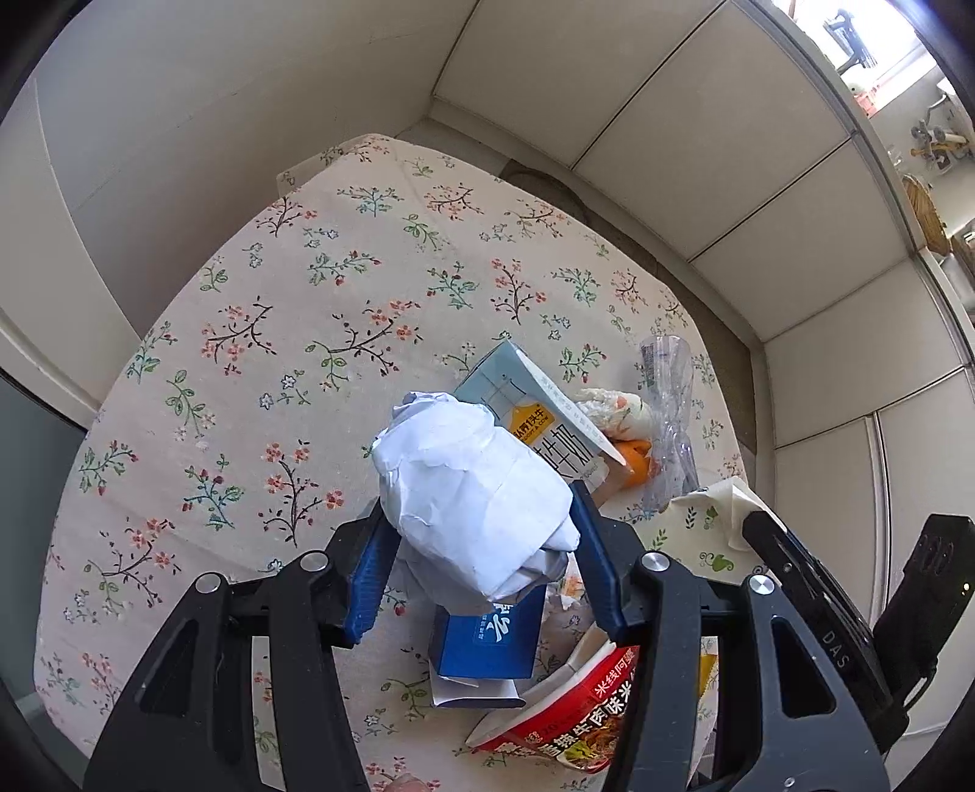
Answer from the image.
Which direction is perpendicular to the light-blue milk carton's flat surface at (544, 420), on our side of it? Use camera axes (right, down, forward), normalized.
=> [-0.07, 0.11, -0.99]
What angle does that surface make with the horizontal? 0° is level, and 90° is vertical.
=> 39 degrees.
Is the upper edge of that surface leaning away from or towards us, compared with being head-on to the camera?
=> Towards us.
